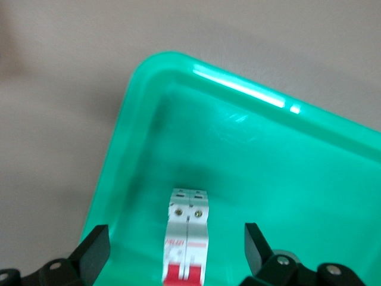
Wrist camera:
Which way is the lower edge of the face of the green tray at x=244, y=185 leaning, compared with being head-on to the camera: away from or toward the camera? away from the camera
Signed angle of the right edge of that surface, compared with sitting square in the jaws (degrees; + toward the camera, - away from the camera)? 2
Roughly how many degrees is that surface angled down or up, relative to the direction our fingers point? 5° down
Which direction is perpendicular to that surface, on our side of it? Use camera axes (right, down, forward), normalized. [-0.02, 0.19, -0.98]
